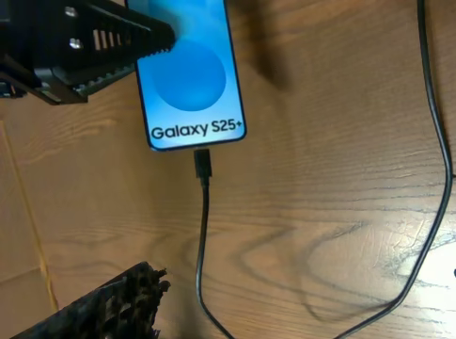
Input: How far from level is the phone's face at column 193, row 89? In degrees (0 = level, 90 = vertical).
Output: 46°.
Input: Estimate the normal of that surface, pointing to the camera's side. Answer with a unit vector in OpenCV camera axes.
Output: (-0.03, -0.05, -1.00)
